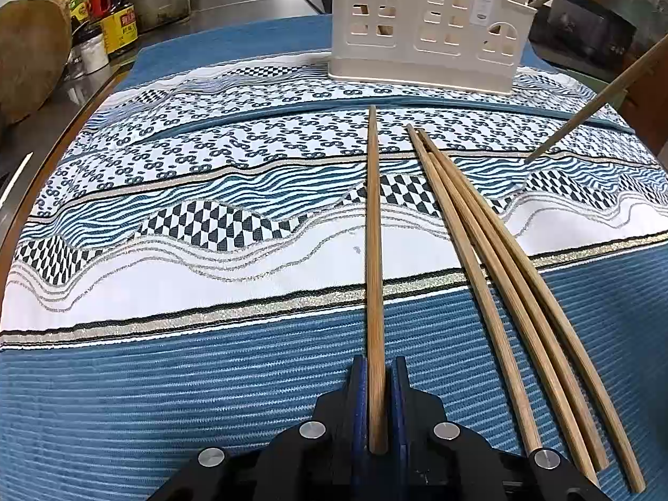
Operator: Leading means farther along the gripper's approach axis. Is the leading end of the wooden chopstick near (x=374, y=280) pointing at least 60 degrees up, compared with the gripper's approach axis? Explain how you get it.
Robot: Ends: upper (x=371, y=105); lower (x=377, y=454)
Axis, lower to upper (right, down, forward): (0.06, -0.78, 0.63)
Fingers: (0.12, -0.16, 0.98)
Result: No
